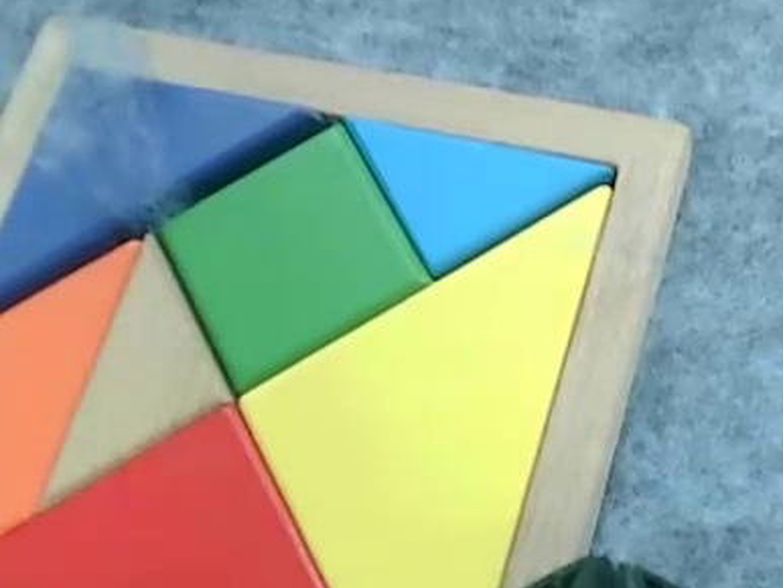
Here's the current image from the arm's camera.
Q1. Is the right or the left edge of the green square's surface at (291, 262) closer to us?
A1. the right edge

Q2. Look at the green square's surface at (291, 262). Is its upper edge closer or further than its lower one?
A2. further

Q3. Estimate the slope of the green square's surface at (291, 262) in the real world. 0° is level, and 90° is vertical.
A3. 1°

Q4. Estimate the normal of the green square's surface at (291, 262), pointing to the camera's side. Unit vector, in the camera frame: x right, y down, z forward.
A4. (-0.33, -0.35, -0.88)

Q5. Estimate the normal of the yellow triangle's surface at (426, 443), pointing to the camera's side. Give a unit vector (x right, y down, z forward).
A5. (-0.30, -0.33, -0.89)

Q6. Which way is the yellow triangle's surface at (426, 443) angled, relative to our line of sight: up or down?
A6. up

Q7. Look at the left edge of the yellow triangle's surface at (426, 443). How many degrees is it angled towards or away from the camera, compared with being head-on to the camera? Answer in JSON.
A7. {"direction": "away", "degrees": 16}

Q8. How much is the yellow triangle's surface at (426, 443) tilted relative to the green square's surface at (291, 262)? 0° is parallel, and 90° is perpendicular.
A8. 2°

